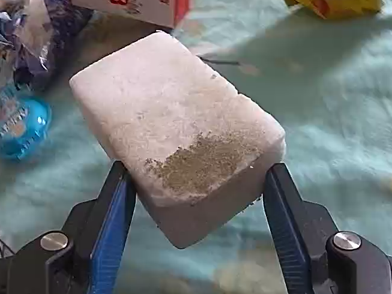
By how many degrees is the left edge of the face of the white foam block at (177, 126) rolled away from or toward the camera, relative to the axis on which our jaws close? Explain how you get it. Normal (right, down, forward): (-0.14, -0.59, -0.79)
Line between the fingertips: (1.00, 0.00, 0.00)
Result: 8° away
